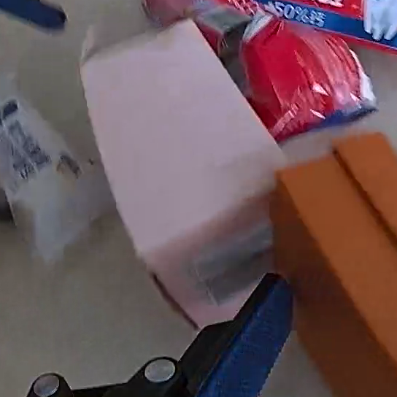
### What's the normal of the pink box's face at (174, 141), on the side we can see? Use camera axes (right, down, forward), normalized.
x=-0.20, y=-0.52, z=-0.83

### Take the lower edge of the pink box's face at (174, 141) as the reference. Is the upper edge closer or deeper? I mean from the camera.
Deeper.

